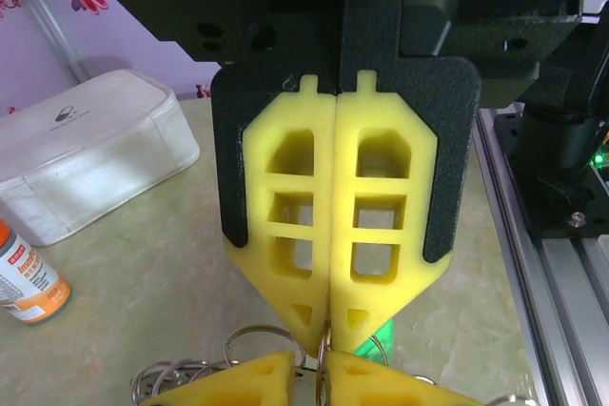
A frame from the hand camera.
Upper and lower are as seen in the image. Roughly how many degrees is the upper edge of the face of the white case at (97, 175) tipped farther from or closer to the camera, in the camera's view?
20 degrees closer
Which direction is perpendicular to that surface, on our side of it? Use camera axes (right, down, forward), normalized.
x=0.63, y=0.39, z=-0.67
